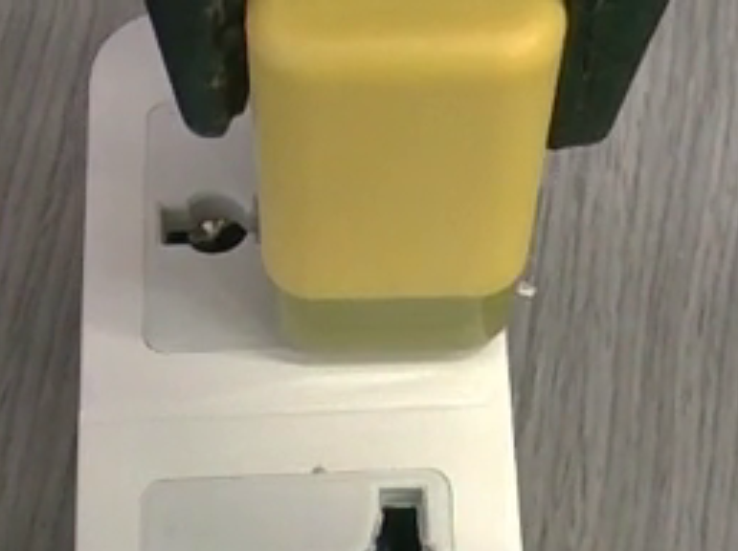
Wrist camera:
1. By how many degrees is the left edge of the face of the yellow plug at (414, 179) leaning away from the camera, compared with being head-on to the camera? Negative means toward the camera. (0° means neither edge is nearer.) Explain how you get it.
Normal (right, down, forward): [0.04, 0.77, -0.64]
Result: -5
